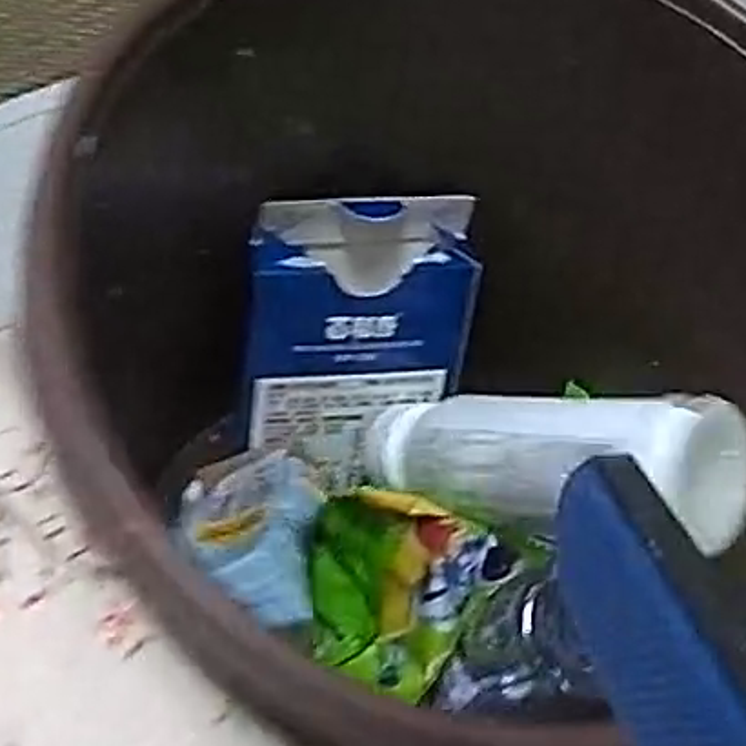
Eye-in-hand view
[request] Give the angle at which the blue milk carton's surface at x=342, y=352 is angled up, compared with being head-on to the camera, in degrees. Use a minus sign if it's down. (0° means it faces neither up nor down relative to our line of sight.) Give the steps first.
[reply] Normal (right, down, forward): (0.28, 0.54, -0.79)
Result: -33
